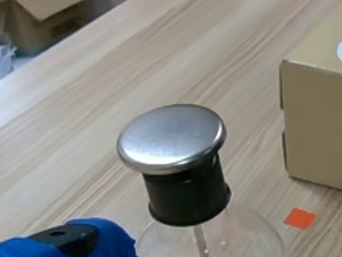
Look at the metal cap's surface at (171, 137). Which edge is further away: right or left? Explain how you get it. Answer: Normal (right, down, forward): (-0.19, -0.80, -0.57)
Result: Left
